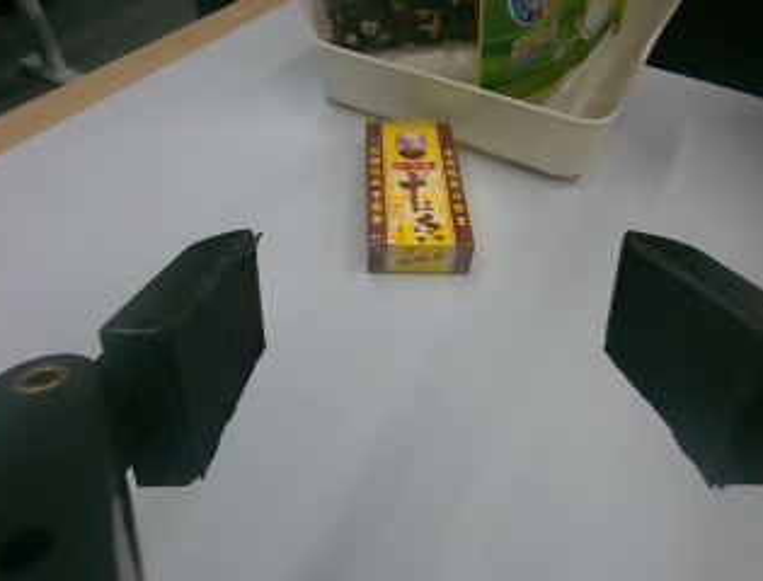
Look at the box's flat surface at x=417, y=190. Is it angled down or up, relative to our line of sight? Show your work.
Normal (right, down, forward): [0.03, -0.64, -0.76]
Result: up
